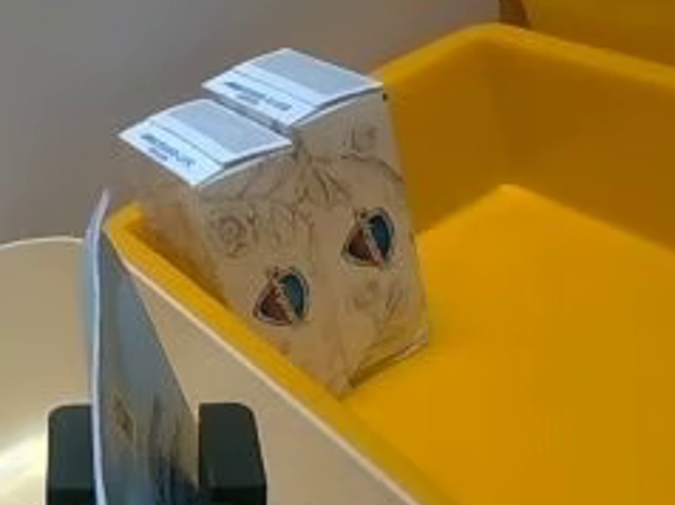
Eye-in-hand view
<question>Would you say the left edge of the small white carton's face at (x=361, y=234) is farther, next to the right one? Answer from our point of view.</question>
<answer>no</answer>
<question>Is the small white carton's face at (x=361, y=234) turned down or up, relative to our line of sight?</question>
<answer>down</answer>
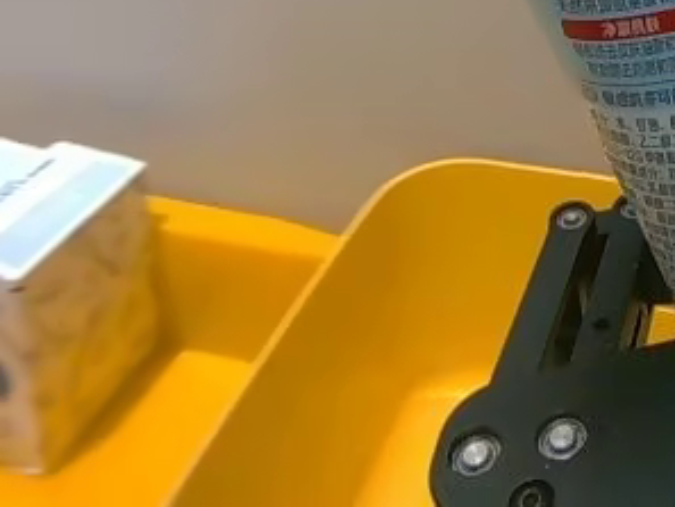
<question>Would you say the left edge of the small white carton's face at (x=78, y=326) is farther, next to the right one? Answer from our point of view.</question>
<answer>no</answer>
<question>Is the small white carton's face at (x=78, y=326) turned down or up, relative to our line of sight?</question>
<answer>down</answer>
